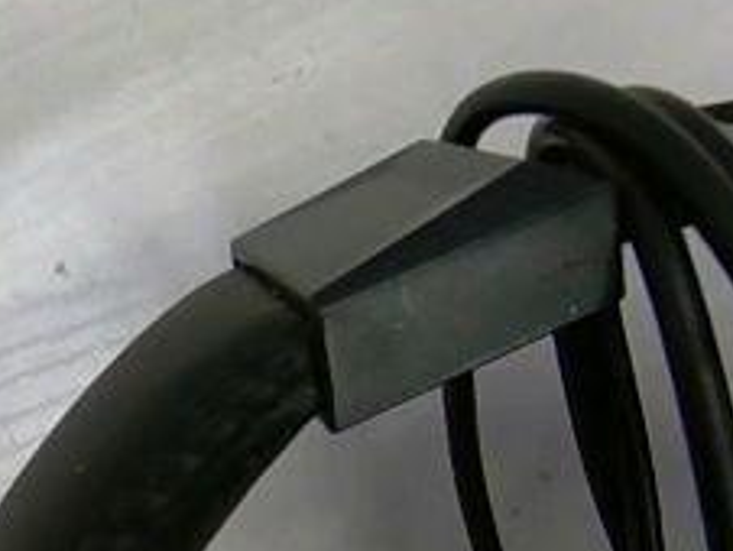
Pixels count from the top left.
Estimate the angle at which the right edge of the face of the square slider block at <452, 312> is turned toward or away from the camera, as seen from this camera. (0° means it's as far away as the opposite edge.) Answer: away by 32°
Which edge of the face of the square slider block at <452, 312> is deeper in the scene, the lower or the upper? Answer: lower
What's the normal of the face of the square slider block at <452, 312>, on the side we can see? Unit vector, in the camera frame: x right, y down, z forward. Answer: [0.46, 0.14, -0.87]
